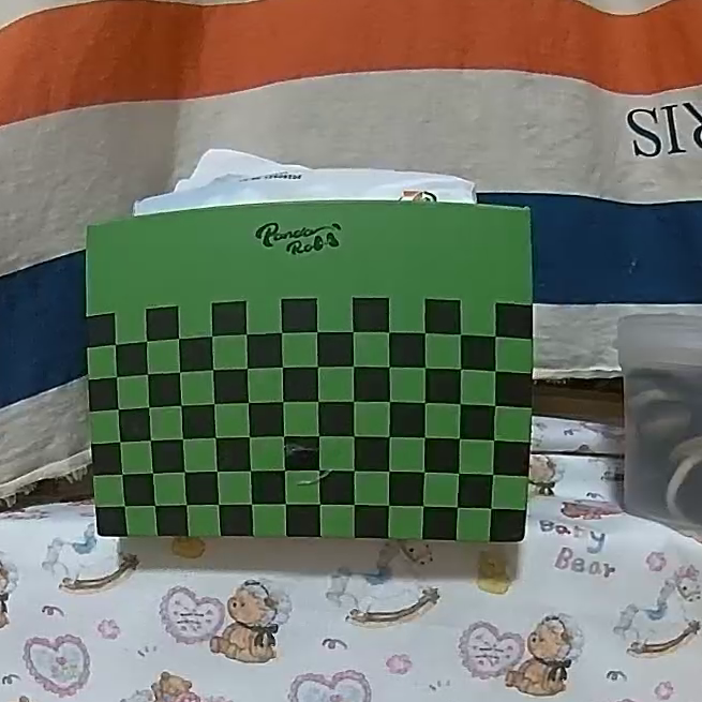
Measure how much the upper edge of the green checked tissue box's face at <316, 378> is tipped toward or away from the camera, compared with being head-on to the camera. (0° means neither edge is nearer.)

0°

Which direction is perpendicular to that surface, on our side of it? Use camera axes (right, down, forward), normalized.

(-0.03, -0.04, -1.00)

